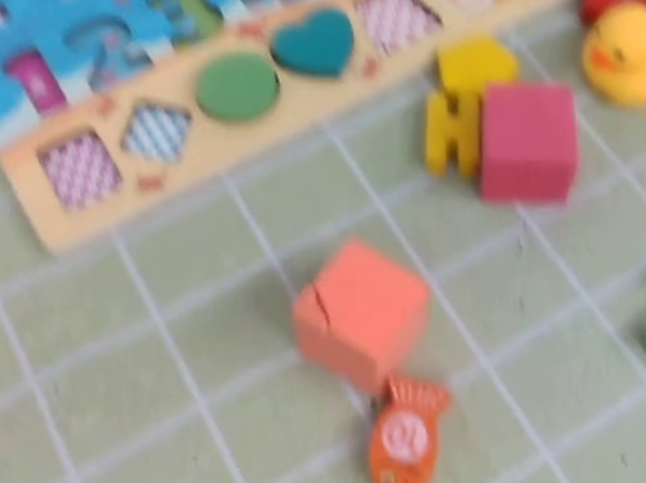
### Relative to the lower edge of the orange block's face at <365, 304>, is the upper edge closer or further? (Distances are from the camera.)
Further.

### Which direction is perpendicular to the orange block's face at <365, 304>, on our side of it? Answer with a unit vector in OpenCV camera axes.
(-0.03, -0.45, -0.89)

